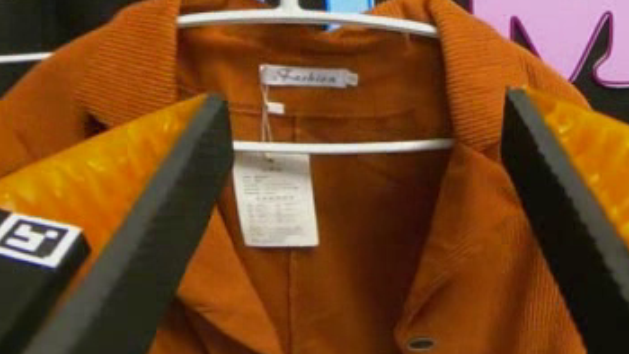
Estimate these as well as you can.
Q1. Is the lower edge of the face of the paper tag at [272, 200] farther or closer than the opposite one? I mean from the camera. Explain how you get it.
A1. Normal (right, down, forward): (0.10, 0.42, -0.90)
Result: Farther.

